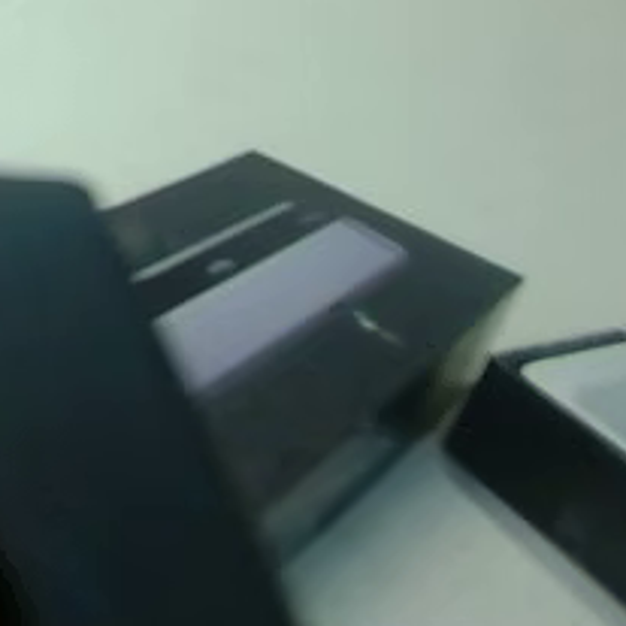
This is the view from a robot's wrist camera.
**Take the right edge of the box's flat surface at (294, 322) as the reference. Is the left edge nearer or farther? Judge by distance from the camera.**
nearer

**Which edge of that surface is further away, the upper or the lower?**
upper

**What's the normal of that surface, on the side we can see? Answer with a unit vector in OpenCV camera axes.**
x=0.36, y=-0.79, z=-0.49

